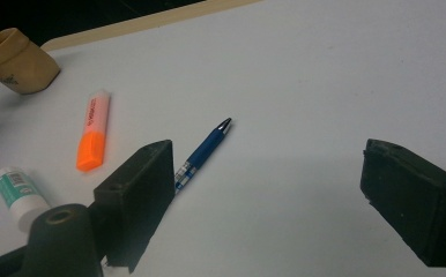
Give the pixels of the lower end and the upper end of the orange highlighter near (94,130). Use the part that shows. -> (88,171) and (100,89)
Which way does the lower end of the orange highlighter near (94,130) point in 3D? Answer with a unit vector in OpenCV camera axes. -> x=0.21, y=0.74, z=-0.64
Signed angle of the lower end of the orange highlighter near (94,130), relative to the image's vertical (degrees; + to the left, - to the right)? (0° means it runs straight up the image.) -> 9
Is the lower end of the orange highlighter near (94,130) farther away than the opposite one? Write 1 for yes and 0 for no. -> 0
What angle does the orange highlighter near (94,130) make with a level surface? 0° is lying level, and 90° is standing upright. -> 1°
